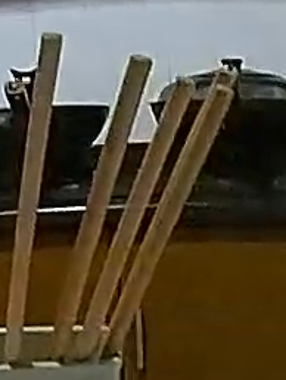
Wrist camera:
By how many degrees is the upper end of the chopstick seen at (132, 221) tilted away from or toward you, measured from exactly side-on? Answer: 21 degrees toward
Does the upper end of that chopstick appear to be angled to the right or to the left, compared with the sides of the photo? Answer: right
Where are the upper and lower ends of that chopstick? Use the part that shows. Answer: (187, 82) and (79, 362)
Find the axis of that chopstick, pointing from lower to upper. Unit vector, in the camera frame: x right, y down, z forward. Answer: [0.33, -0.89, -0.31]
